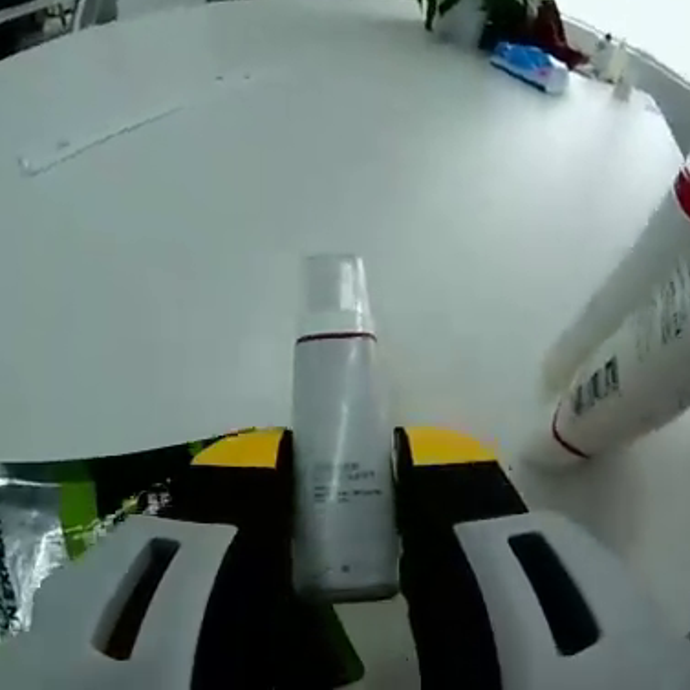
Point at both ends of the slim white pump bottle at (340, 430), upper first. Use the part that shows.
(331, 254) and (351, 601)
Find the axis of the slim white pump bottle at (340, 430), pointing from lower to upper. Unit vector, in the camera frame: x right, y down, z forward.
[-0.06, -0.85, 0.52]
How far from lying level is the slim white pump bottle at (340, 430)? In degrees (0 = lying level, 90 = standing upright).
0°.
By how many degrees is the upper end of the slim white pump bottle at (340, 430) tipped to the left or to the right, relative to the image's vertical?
Left by 3°.
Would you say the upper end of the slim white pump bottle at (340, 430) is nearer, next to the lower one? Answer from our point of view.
No.
